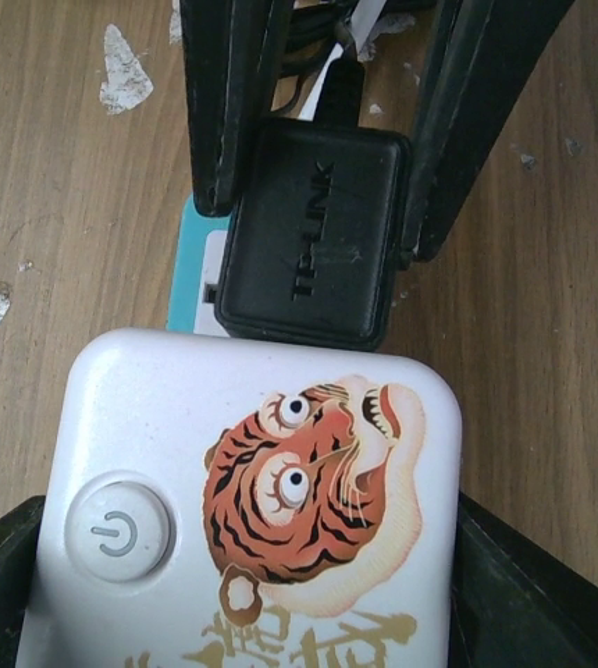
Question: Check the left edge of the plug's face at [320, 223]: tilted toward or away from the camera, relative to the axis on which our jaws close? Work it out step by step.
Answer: Normal (right, down, forward): x=-0.05, y=-0.12, z=-0.99
Line between the fingertips: x=0.99, y=-0.01, z=0.11
Result: Away.

